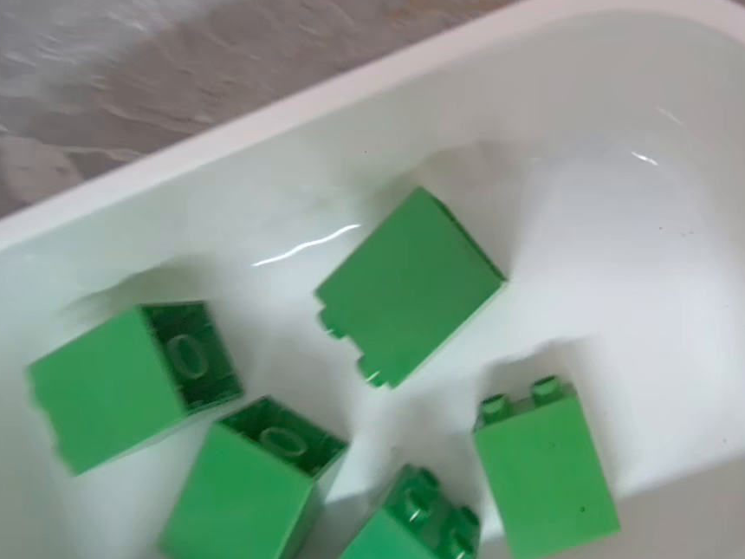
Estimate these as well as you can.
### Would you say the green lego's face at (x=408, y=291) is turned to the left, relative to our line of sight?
Yes

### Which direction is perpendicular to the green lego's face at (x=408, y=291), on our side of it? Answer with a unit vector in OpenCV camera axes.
x=-0.28, y=0.04, z=-0.96

